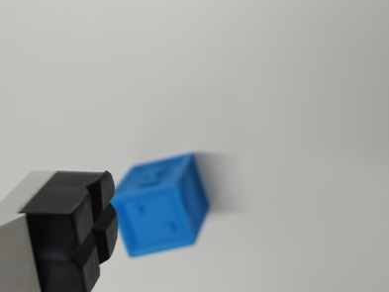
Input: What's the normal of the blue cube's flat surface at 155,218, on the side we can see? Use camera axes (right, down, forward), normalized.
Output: (-0.27, 0.42, -0.87)
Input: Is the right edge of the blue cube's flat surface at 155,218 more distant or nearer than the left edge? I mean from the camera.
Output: nearer
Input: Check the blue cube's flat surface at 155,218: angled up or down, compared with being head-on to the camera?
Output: down
